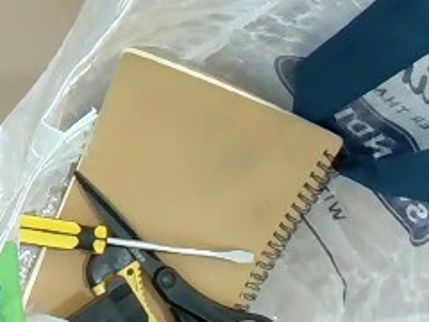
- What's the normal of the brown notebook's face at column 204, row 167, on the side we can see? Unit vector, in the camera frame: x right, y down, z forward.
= [0.14, 0.41, -0.90]
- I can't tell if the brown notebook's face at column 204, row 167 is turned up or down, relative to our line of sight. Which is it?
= down
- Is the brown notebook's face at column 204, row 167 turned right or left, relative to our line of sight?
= right
